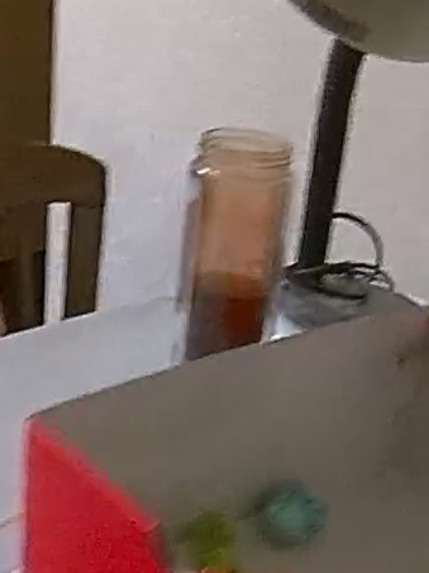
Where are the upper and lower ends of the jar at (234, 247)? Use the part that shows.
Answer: (246, 129) and (219, 365)
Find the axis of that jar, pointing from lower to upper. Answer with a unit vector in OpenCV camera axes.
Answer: (0.12, -0.92, -0.36)
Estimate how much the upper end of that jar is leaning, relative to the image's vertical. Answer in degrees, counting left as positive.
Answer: -6
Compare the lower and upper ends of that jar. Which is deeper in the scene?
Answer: lower
